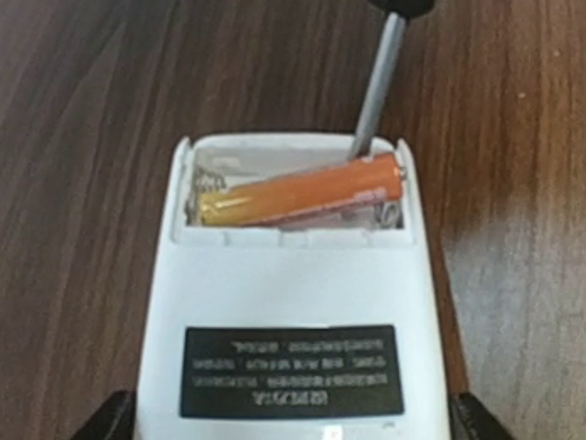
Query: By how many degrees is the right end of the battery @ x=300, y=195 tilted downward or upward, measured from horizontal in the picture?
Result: Upward by 11 degrees
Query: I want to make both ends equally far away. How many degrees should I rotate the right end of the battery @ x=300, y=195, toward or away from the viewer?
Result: Turn it toward the viewer by 5 degrees
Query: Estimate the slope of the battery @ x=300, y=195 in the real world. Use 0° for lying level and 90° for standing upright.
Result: 22 degrees
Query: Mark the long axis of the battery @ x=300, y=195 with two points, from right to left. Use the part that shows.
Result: x=401, y=174 and x=198, y=215
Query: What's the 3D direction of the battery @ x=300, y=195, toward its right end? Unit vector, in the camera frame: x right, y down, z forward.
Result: x=0.98, y=-0.20, z=0.06
